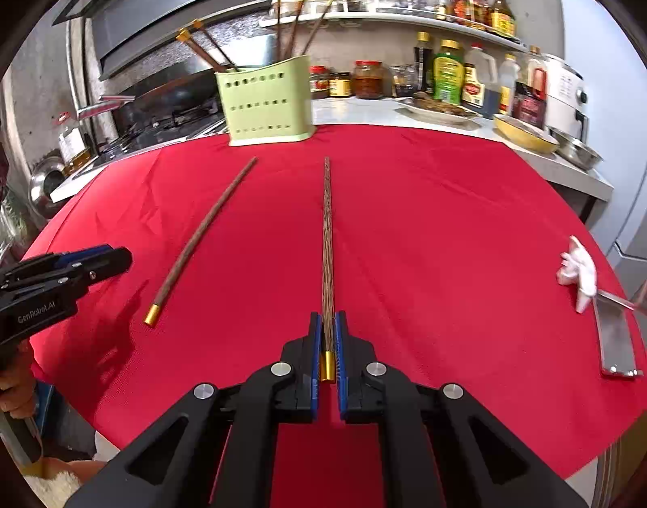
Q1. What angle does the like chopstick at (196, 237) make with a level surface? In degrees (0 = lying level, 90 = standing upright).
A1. 0°

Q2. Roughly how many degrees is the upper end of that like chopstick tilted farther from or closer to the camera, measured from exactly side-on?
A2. farther by 45°

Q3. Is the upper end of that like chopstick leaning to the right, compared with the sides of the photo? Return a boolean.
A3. true

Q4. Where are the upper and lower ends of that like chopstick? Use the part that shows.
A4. (256, 157) and (147, 325)

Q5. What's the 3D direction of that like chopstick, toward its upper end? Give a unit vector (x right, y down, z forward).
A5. (0.11, -0.70, 0.71)

